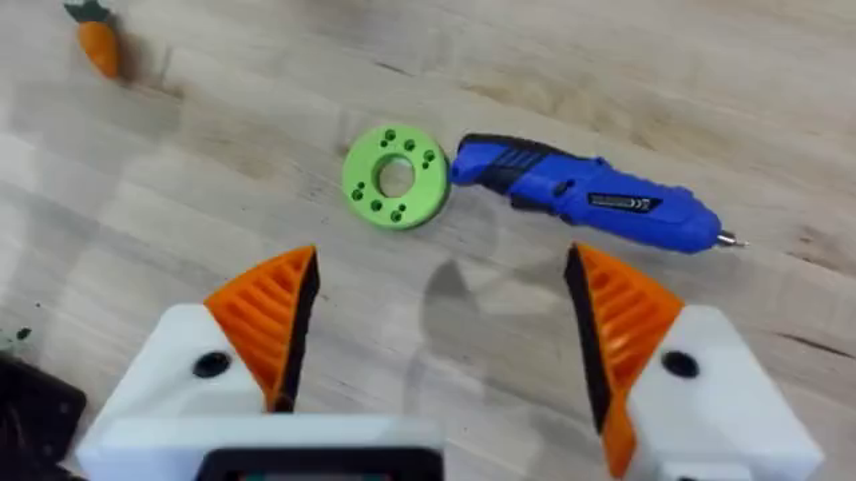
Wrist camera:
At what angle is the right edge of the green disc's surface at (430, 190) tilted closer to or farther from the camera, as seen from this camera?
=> 9 deg closer
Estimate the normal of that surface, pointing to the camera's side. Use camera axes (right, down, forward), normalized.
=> (-0.16, -0.06, -0.98)
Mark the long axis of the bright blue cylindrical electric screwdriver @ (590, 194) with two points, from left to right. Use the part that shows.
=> (457, 149) and (745, 246)
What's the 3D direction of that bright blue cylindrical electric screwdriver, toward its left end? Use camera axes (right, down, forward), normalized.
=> (-0.91, -0.35, 0.23)
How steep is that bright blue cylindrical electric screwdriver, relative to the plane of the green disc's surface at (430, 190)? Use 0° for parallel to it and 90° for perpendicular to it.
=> 3 deg
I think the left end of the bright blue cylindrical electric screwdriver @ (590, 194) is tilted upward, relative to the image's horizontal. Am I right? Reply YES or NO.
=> YES
